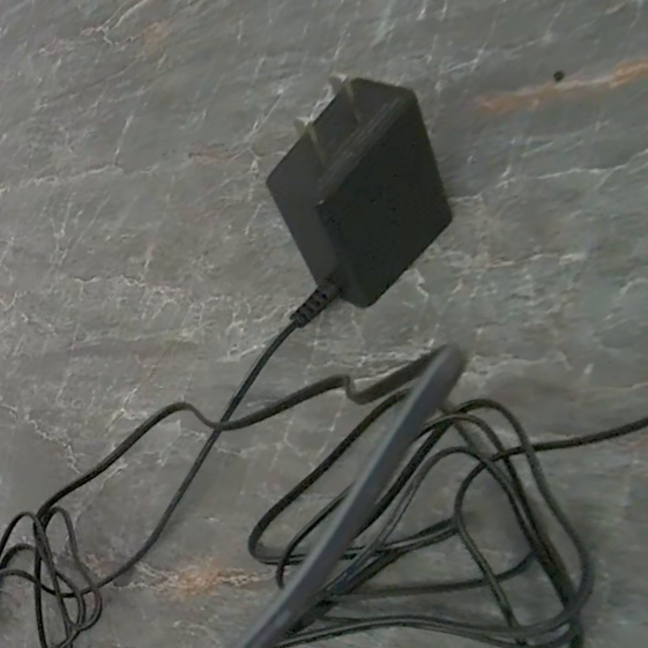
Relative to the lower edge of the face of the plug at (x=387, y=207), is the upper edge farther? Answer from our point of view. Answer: no
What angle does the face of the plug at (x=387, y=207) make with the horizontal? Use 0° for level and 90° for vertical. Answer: 89 degrees
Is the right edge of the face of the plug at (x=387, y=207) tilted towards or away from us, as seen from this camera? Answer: away from us
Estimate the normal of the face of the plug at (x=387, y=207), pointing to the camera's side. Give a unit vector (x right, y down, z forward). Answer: x=0.67, y=0.38, z=-0.64
